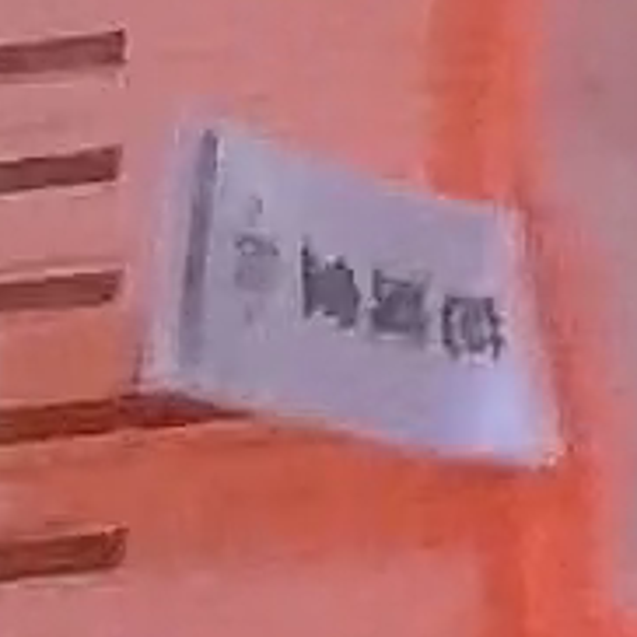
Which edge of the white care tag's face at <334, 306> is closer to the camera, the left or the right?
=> left
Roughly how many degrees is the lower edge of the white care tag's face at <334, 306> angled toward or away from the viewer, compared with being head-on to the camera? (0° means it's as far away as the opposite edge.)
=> 29° toward
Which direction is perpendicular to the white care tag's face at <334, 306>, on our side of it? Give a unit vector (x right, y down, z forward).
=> [0.41, -0.44, -0.80]
